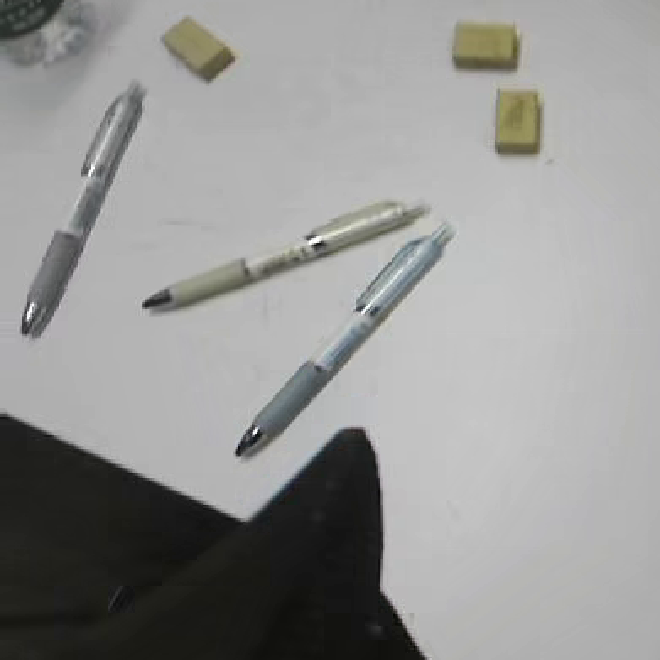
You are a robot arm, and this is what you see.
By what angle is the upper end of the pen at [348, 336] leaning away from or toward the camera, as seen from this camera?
2° away

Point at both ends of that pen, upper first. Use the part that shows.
[447, 223] and [241, 458]

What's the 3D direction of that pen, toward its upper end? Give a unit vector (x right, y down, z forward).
(0.65, -0.76, 0.03)

